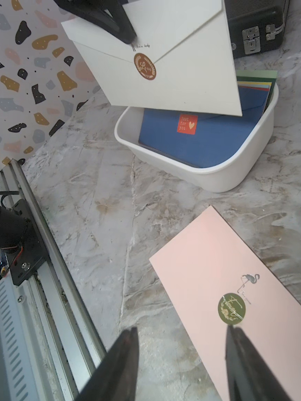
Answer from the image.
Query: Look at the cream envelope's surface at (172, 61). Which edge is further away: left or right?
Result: the left edge
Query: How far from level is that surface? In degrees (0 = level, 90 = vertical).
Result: 87°
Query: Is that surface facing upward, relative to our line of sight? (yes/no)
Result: no
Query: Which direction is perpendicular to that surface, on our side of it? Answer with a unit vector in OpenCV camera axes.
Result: x=-0.54, y=0.79, z=-0.28
